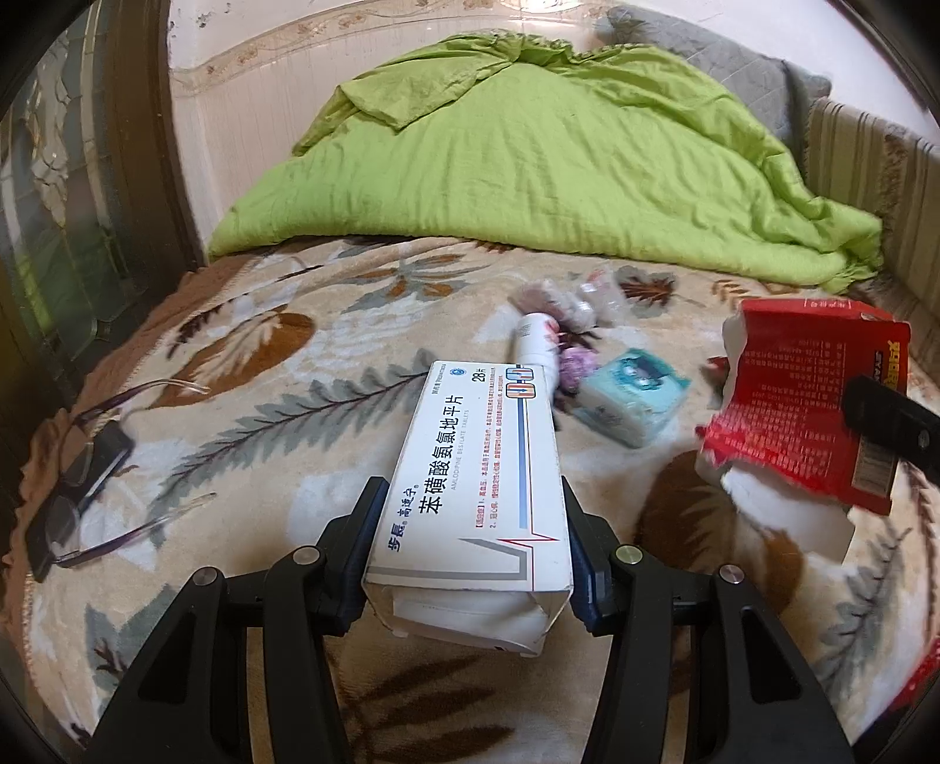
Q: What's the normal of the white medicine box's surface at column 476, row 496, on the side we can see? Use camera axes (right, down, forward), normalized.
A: [-0.06, -0.86, -0.51]
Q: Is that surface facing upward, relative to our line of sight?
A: Yes
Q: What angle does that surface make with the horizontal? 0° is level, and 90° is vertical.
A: 10 deg
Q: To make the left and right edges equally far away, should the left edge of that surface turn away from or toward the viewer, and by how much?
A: Turn it 4 deg toward the viewer
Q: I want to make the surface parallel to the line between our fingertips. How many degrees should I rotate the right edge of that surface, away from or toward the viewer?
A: Turn it 5 deg away from the viewer
